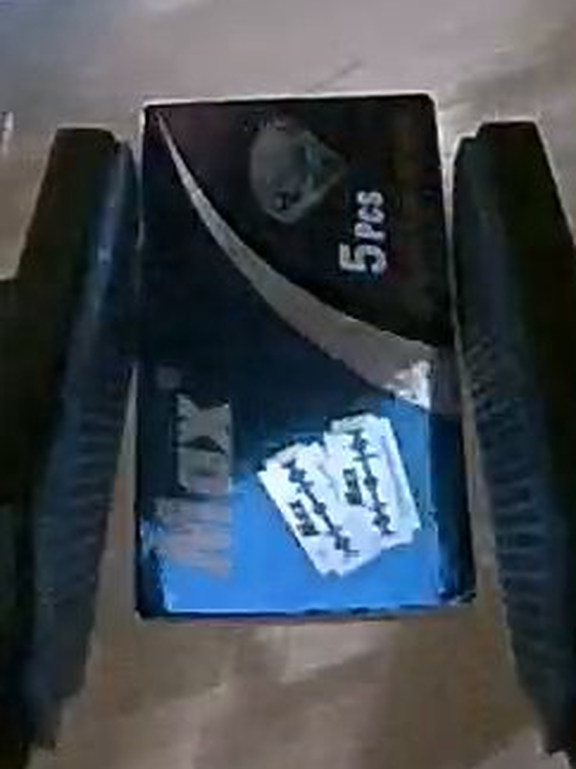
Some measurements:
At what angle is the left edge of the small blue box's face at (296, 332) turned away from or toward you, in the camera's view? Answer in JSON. {"direction": "toward", "degrees": 1}
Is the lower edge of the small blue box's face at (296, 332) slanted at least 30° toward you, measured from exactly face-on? nope
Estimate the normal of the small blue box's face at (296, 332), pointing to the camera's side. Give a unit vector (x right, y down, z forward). (0.01, -0.30, -0.95)
